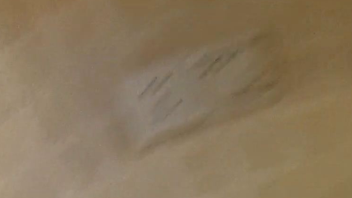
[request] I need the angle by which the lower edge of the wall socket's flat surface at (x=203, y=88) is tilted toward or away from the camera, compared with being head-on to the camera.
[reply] 7° away
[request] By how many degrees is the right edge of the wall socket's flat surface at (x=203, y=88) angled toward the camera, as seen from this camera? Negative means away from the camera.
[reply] 2
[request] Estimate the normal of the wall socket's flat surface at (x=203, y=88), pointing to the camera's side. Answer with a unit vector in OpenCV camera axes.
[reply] [-0.10, 0.16, -0.98]
